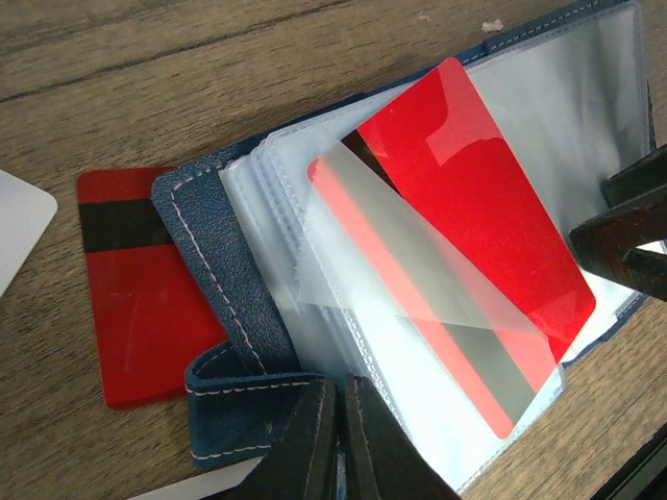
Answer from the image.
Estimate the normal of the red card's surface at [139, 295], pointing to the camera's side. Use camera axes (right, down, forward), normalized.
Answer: [0.33, -0.05, -0.94]
